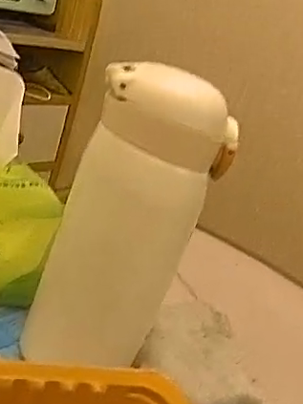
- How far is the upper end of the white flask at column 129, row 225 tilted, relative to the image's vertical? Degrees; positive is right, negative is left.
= 23
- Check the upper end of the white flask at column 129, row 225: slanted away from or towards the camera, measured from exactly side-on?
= towards the camera
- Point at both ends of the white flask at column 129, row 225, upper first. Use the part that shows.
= column 188, row 71 and column 59, row 377
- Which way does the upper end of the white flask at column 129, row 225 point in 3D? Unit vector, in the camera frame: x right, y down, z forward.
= [0.41, -0.87, -0.28]
